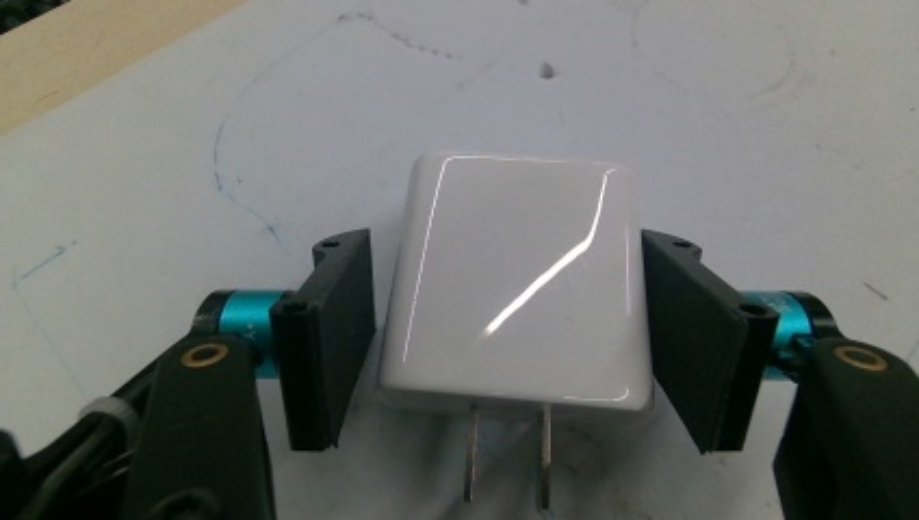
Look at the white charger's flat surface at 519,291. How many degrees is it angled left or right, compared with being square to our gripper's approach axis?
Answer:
1° right
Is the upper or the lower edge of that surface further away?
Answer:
the upper edge
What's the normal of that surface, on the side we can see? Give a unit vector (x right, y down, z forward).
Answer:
(0.01, -0.40, -0.92)
